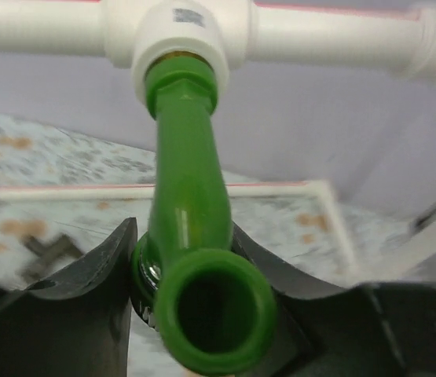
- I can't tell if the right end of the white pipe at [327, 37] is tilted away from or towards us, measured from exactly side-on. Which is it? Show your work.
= Ends: right [420, 43]; left [249, 32]
Axis, left to right (right, down, forward): x=0.97, y=0.00, z=0.23
Result: Away from us
